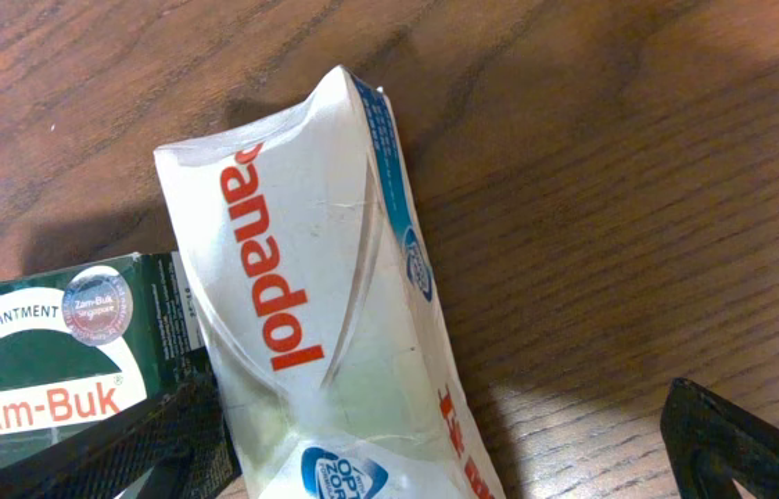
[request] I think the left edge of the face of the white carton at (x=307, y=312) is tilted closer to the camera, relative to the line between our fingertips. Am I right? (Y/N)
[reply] N
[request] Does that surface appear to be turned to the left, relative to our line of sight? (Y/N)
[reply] Y
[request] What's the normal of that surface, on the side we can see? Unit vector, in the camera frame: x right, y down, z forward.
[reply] (-0.27, 0.03, -0.96)
